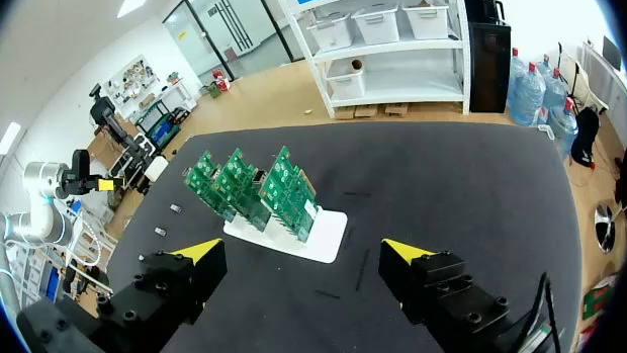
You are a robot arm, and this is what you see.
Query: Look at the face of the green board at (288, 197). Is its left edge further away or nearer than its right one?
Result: Nearer.
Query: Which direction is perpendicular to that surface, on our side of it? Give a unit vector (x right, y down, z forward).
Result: x=0.88, y=0.05, z=-0.48
